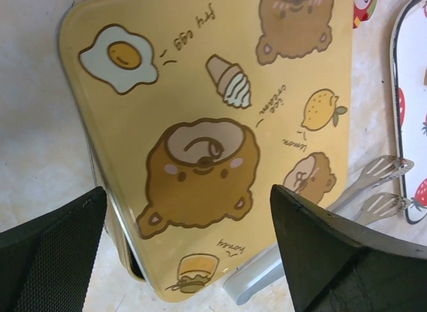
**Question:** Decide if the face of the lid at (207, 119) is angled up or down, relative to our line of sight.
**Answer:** Down.

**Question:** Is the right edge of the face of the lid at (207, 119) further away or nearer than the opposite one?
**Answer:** Further away.

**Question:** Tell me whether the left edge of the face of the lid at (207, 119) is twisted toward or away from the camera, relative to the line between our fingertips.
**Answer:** Toward.

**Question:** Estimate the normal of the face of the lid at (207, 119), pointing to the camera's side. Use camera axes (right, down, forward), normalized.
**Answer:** (0.52, 0.24, -0.82)

